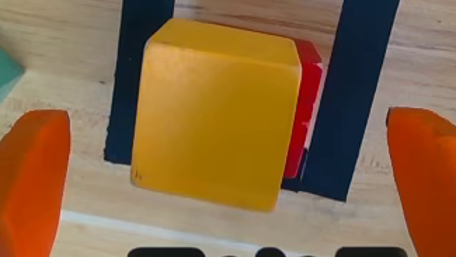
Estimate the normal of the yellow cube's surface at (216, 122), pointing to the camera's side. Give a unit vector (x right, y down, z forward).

[-0.06, 0.31, -0.95]

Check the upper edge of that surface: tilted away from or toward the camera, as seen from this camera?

toward

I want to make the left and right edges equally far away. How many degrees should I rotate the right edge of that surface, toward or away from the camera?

turn it 4 deg away from the camera

